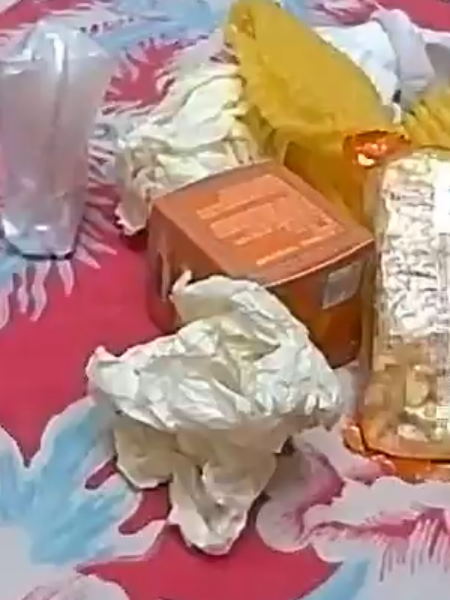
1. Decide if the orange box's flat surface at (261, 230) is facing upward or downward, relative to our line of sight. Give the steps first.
Normal (right, down, forward): (0.06, -0.75, -0.66)
Result: up
